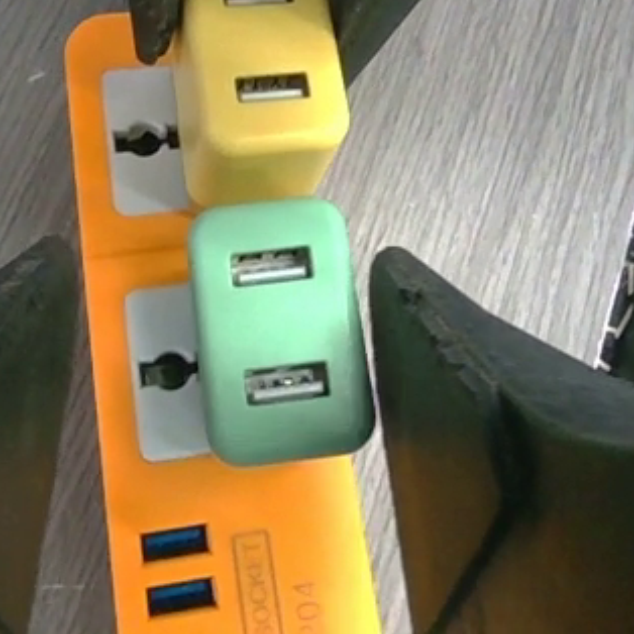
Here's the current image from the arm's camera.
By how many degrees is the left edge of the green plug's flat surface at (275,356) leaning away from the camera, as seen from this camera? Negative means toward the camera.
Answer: -4
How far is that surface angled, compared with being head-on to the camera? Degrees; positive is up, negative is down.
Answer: 1
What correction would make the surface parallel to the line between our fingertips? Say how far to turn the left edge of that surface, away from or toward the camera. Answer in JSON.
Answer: {"turn": "away", "degrees": 2}
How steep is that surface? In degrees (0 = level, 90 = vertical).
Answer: 7 deg
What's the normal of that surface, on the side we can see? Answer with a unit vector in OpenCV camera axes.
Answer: [0.12, -0.06, -0.99]
